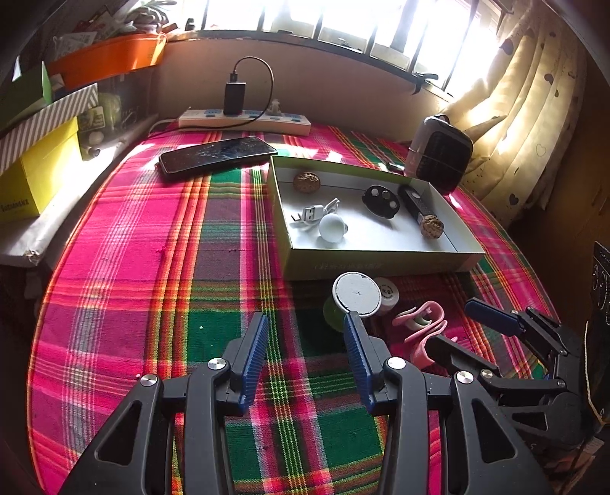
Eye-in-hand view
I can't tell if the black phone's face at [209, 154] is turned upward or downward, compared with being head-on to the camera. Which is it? Up
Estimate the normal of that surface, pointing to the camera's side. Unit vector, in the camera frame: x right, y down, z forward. [0.21, -0.69, -0.69]
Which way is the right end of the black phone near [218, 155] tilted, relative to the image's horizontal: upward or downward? Up
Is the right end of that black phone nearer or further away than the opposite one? Further away
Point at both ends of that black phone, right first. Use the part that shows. [277, 147] and [159, 168]
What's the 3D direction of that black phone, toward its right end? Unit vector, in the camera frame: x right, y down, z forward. [0.78, -0.31, 0.55]
